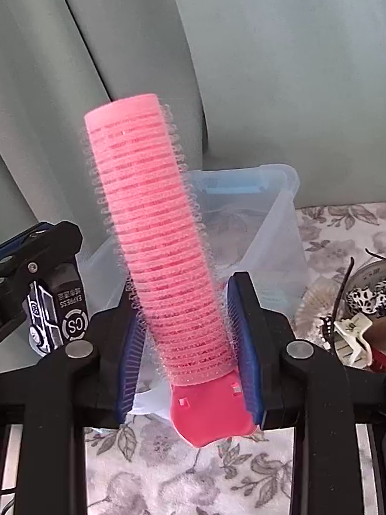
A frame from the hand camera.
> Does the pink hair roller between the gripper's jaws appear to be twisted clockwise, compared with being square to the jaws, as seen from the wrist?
Nope.
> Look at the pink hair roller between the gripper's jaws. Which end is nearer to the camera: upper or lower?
Upper.
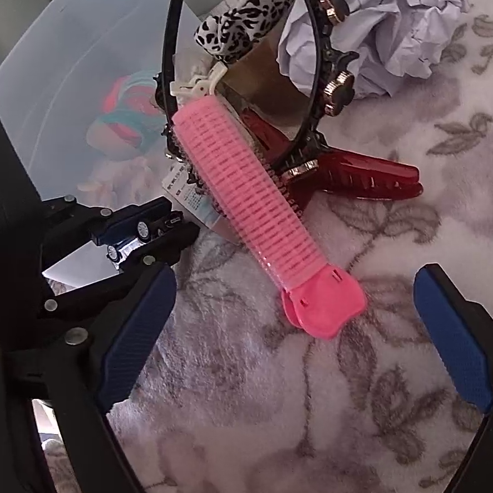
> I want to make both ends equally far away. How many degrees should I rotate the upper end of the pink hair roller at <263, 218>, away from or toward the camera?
Turn it 1 degree away from the camera.
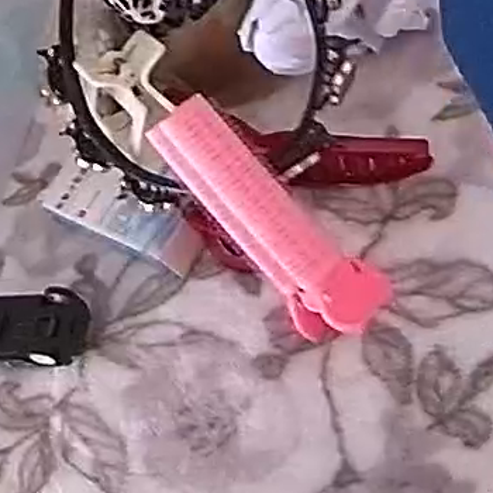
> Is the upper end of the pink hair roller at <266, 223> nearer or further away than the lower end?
Nearer.
